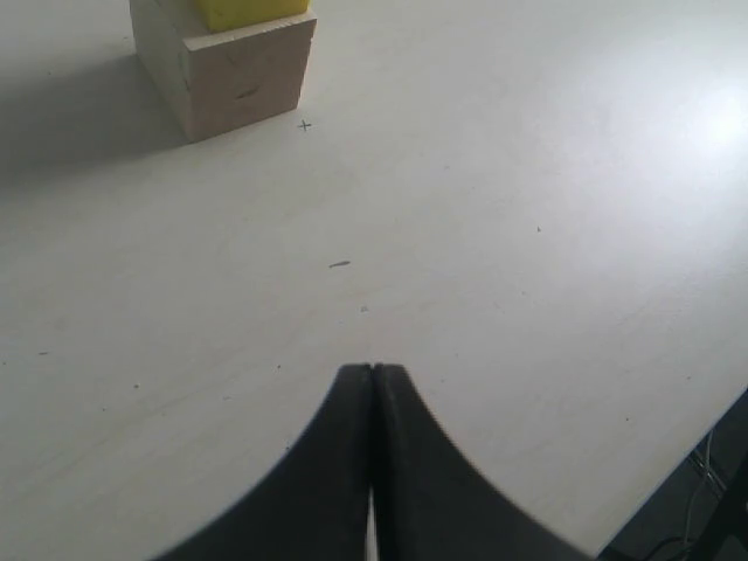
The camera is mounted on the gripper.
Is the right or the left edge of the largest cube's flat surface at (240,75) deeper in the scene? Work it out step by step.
Normal (right, down, forward): x=0.53, y=0.82, z=-0.19
Result: right
